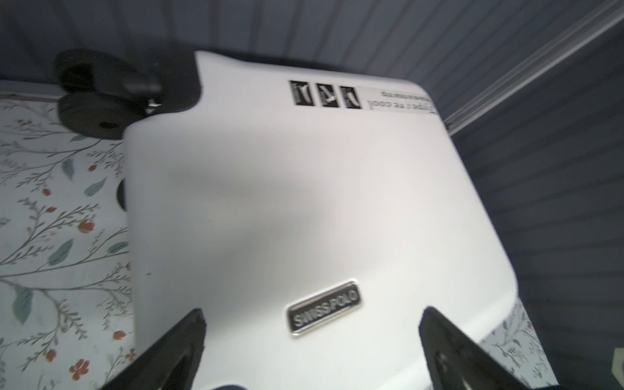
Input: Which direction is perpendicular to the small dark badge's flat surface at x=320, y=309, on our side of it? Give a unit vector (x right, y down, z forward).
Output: [0.35, -0.36, -0.87]
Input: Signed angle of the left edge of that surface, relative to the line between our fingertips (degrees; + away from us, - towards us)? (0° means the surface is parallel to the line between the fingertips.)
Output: -20
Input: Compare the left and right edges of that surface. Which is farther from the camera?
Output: the right edge
